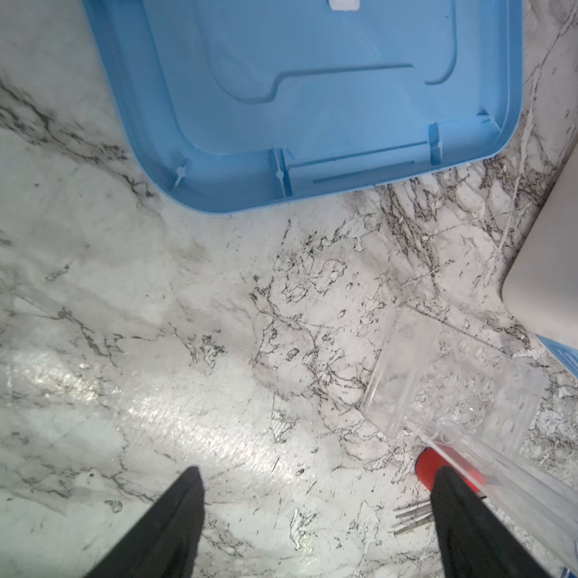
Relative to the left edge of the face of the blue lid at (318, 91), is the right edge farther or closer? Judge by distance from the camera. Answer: Farther.
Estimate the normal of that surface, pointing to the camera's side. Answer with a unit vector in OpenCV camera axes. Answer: (0.32, 0.15, -0.94)
